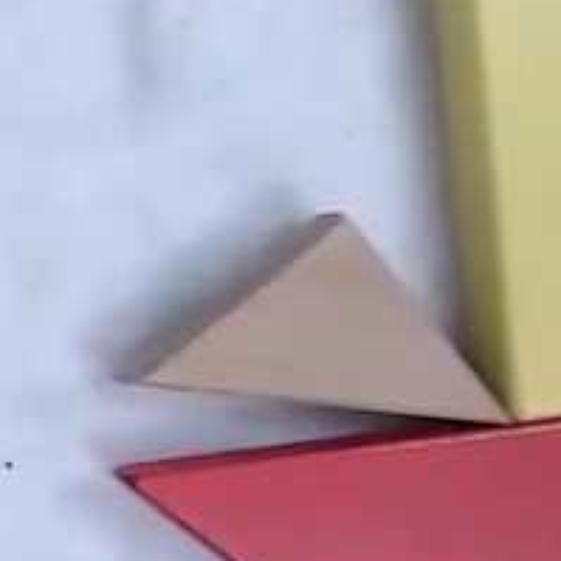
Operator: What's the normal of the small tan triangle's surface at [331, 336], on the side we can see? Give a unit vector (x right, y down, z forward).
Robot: (0.38, 0.02, -0.93)
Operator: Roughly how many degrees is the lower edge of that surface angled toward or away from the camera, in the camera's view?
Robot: 4° away
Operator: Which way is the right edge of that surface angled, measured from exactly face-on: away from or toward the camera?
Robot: away
